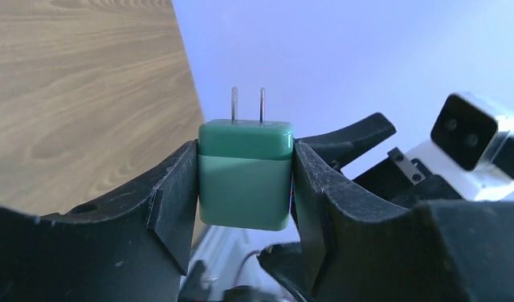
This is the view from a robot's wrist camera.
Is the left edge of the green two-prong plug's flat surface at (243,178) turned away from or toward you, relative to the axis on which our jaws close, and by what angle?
4 deg away
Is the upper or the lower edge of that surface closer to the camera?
upper
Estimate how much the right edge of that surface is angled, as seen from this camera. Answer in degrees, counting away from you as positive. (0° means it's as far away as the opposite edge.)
-7
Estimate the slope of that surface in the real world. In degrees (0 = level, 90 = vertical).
79 deg
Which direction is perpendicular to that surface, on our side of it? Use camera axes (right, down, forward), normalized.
x=-0.08, y=0.24, z=-0.97
